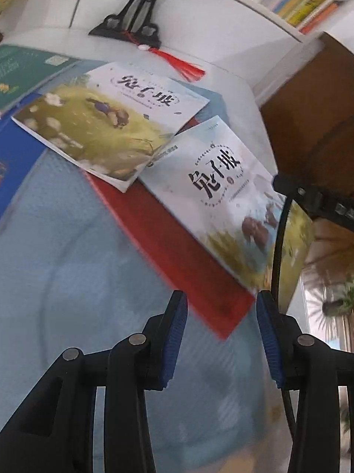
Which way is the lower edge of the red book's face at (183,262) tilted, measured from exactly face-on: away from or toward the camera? Toward
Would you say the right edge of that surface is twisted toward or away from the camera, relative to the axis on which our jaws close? Away
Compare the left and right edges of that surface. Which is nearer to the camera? Left
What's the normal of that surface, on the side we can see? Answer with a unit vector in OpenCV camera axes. (0.34, -0.33, -0.88)
